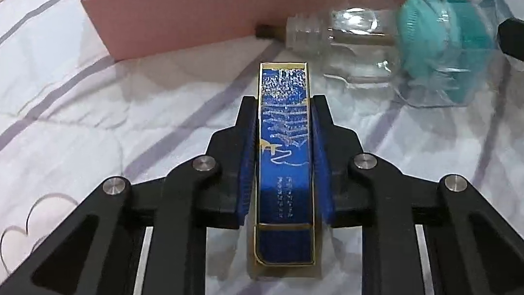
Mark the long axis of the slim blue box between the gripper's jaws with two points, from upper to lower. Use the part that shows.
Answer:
(283, 62) and (284, 265)
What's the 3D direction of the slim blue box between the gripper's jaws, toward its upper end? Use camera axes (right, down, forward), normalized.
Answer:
[0.03, -0.96, 0.28]
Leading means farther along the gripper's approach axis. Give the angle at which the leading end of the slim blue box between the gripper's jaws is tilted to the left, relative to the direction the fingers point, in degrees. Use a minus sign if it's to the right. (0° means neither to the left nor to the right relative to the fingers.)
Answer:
-1
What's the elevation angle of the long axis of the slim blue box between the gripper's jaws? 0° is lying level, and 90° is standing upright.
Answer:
1°
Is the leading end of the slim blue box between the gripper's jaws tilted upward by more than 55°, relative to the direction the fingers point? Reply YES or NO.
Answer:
NO
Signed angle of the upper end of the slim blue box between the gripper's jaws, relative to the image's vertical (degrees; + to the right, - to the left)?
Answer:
0
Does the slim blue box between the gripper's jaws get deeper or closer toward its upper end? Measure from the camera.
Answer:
deeper
